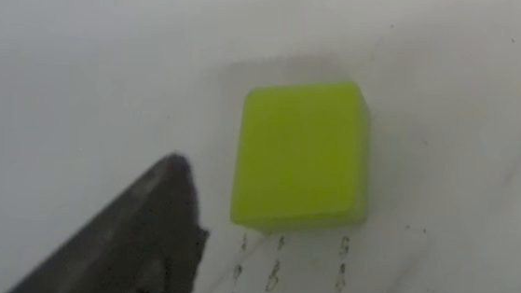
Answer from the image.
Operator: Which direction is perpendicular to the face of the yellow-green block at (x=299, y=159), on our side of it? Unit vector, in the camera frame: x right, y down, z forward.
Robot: [-0.24, -0.16, -0.96]
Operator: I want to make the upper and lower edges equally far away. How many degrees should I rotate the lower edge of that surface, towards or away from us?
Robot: turn it away from us by 8 deg
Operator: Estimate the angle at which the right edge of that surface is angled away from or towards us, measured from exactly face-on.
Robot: towards by 11 deg
